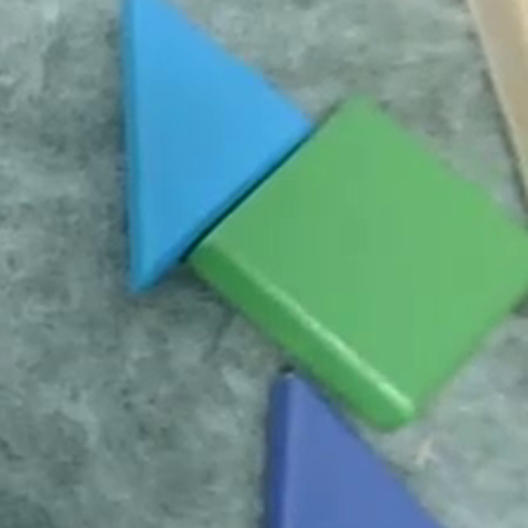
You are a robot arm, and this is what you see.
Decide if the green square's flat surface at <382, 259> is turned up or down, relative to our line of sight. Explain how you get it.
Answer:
Normal (right, down, forward): x=0.39, y=-0.41, z=-0.83
Result: up
